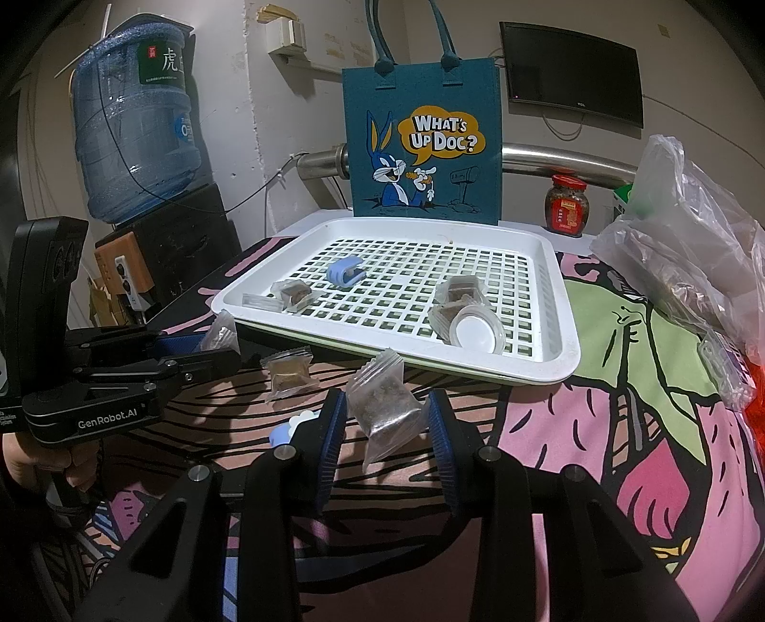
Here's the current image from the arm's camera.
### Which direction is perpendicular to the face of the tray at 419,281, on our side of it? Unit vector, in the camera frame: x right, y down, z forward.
[-0.09, -0.82, -0.56]

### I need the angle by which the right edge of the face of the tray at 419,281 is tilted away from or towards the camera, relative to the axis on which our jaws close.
Towards the camera by 5 degrees.

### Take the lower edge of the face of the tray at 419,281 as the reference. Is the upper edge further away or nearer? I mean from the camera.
Further away.

